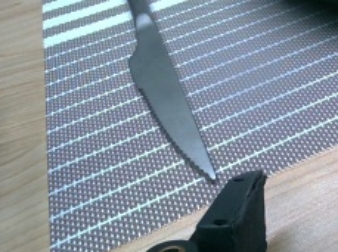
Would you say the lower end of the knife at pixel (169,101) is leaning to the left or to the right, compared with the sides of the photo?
Right
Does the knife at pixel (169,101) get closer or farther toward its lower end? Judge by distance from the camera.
Closer
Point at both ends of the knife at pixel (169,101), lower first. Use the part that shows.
(203,184) and (128,0)
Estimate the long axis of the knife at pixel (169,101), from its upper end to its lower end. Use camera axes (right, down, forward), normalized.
[0.21, 0.63, -0.75]
